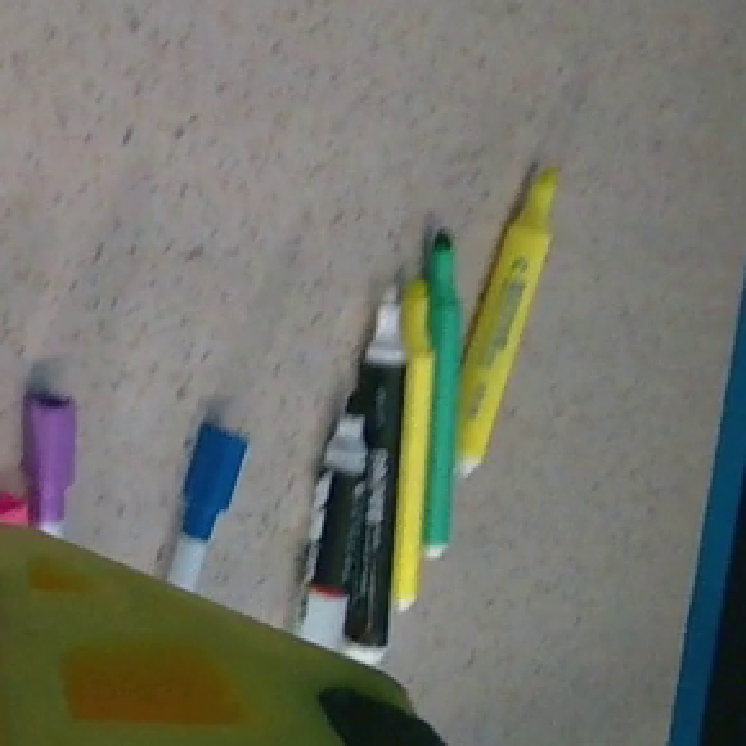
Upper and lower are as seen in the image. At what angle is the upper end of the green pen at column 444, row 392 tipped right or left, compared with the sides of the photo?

right by 1°

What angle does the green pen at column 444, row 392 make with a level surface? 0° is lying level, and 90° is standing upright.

3°

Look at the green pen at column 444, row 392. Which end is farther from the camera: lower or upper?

the lower end

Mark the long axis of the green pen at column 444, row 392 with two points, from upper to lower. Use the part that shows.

column 446, row 232 and column 440, row 558

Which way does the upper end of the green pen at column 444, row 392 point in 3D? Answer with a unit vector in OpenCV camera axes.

[0.04, -0.97, -0.24]

